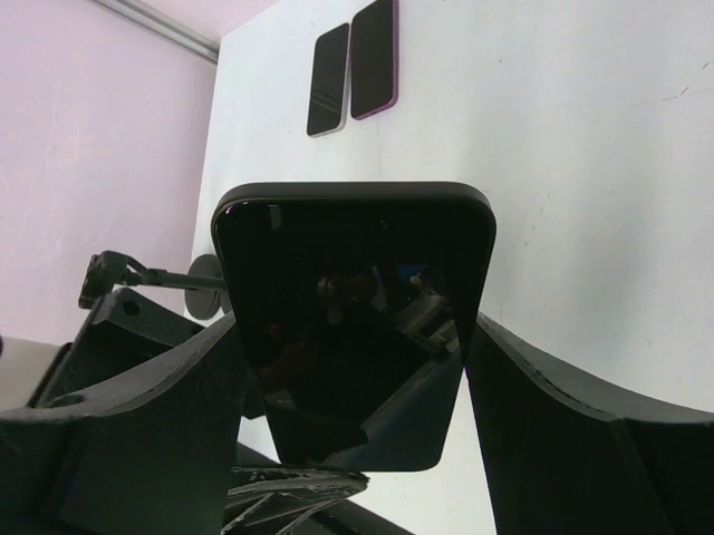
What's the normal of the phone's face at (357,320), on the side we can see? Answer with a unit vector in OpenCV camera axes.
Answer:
x=0.00, y=0.62, z=-0.78
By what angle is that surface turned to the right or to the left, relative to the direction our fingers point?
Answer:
0°
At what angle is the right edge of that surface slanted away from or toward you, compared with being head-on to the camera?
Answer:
0°
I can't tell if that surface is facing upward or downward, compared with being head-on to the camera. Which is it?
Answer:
downward
